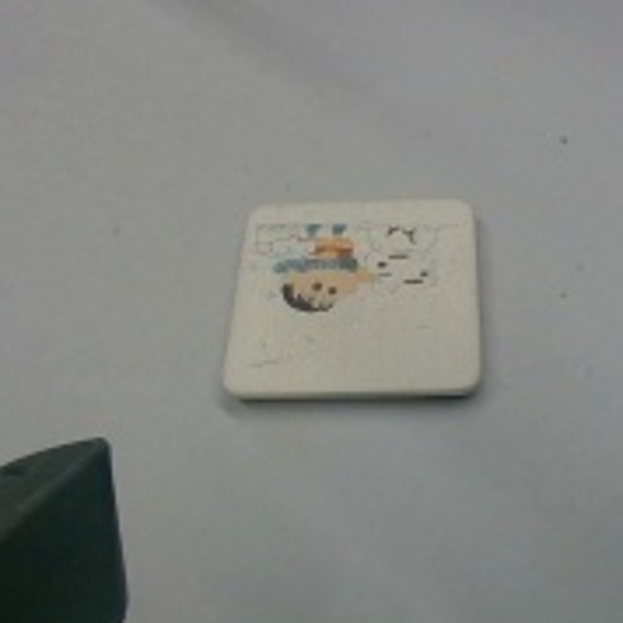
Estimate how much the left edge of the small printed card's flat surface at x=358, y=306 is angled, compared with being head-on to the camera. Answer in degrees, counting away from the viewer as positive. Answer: 6
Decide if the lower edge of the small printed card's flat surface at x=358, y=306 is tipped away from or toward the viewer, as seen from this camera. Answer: Toward.
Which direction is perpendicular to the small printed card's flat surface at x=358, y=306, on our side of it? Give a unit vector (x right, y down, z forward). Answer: (-0.14, -0.60, -0.79)
